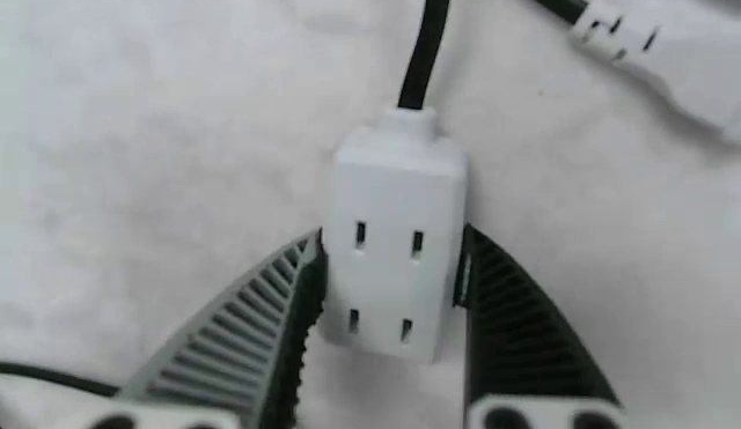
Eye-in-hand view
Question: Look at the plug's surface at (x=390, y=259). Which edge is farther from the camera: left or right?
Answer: left

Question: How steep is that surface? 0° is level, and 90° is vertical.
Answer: 5 degrees

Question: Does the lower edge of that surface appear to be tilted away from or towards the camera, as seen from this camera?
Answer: away

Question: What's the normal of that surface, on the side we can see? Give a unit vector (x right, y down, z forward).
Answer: [-0.19, 0.37, -0.91]

